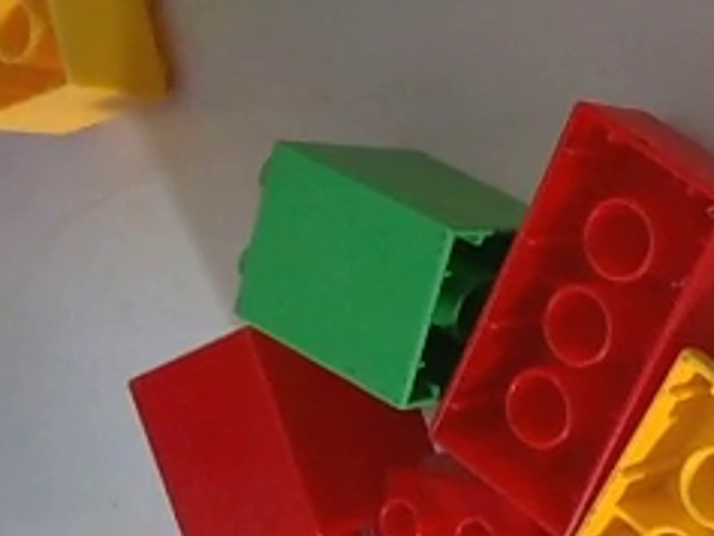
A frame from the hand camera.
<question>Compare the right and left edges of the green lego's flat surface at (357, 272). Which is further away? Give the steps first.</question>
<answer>Normal (right, down, forward): (-0.70, 0.05, -0.71)
Result: The left edge.</answer>
